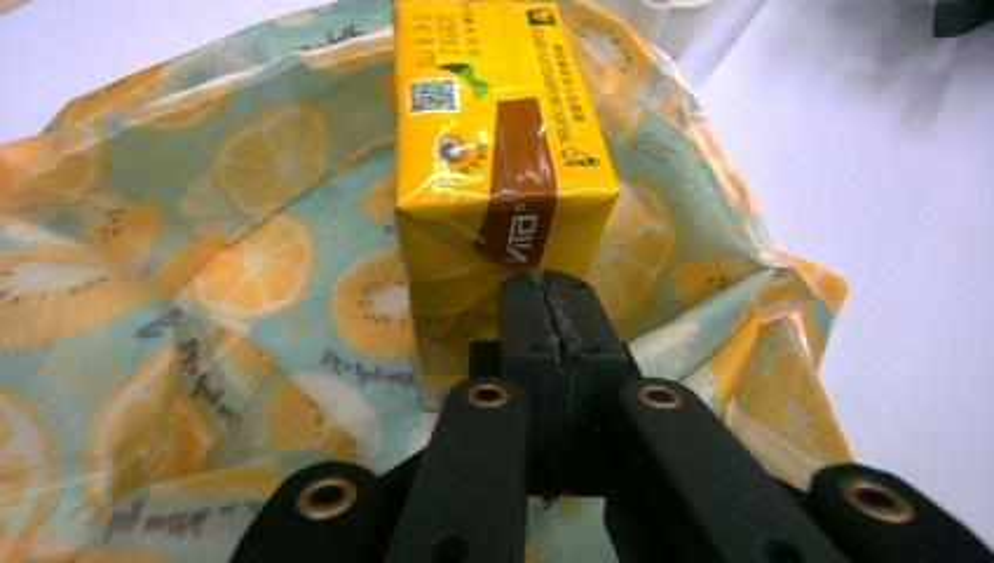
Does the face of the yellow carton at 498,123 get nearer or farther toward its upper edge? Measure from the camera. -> Farther.
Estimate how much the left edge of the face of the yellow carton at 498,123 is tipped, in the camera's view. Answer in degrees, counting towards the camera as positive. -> 7
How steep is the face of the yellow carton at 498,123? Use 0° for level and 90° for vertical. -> 1°.
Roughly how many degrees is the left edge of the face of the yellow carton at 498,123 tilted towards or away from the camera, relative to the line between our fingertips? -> Towards the camera by 5°.
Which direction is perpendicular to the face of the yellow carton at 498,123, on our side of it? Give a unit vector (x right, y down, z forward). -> (0.08, -0.51, -0.86)
